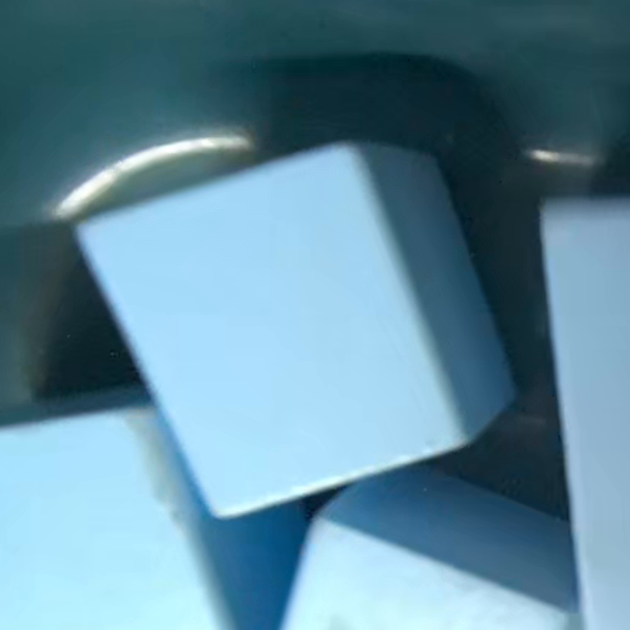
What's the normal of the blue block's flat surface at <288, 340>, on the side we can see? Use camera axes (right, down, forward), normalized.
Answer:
[-0.34, 0.12, -0.93]
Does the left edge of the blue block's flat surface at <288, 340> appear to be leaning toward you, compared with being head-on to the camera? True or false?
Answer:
false
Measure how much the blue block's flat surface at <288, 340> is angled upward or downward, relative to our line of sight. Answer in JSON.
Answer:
{"direction": "down", "degrees": 9}
